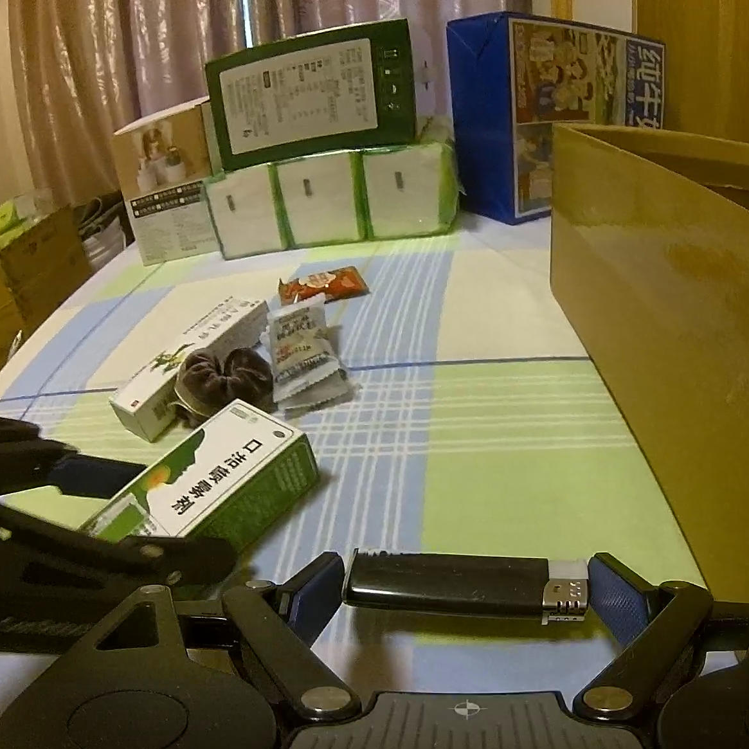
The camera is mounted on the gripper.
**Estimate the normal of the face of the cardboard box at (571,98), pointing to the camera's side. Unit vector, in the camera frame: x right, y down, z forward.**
x=0.47, y=0.42, z=-0.77

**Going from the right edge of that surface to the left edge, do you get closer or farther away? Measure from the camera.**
closer

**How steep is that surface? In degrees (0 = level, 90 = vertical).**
88°

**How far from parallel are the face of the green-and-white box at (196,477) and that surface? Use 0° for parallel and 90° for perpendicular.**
88°

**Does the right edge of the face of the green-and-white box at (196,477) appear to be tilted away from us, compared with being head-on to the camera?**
no

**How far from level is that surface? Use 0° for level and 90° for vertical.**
3°

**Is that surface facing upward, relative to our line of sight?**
yes

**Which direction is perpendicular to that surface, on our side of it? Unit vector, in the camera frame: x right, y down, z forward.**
x=-0.11, y=-0.82, z=-0.57

